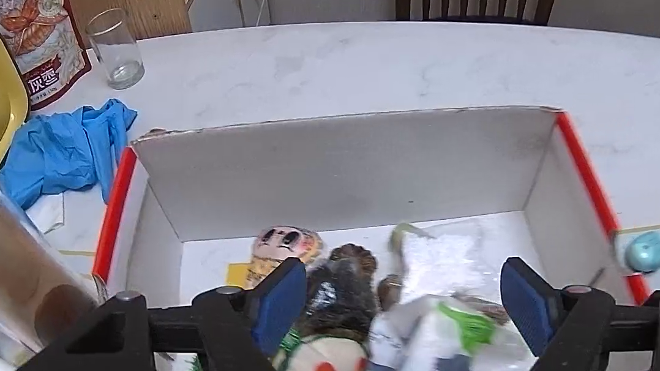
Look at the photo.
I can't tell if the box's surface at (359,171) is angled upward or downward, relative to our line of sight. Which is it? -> downward
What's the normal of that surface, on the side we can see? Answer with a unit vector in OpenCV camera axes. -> x=0.03, y=0.74, z=-0.67
